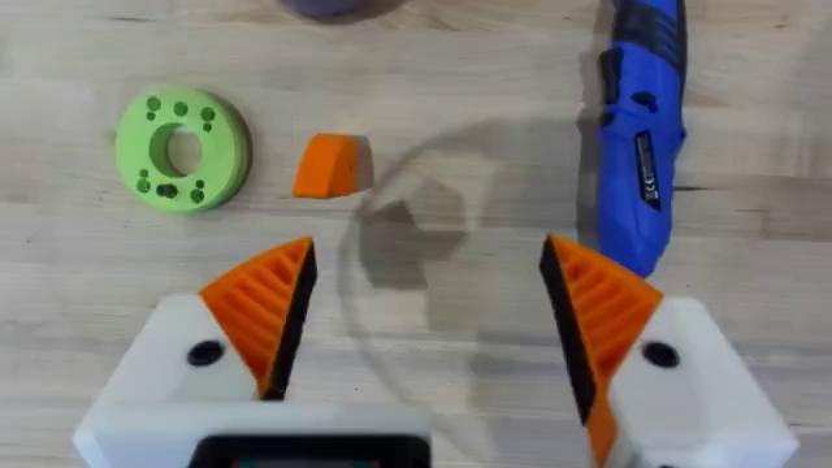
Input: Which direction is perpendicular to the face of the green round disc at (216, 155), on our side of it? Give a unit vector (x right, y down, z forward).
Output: x=-0.04, y=0.12, z=-0.99
